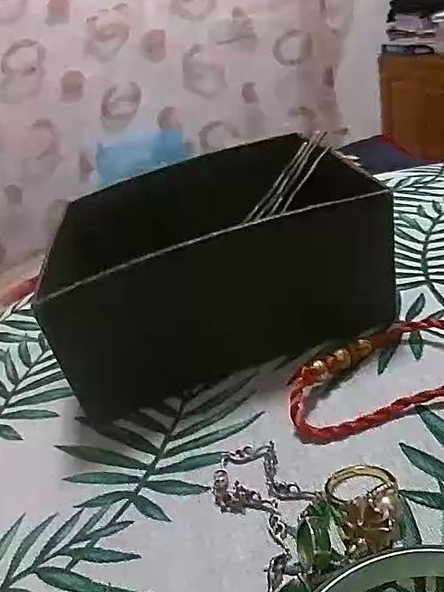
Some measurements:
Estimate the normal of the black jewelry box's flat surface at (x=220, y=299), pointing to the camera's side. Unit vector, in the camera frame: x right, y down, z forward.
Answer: [0.18, 0.44, -0.88]
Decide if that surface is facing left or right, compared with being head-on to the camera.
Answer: Right
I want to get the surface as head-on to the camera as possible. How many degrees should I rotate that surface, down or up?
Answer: Turn it up by 27°
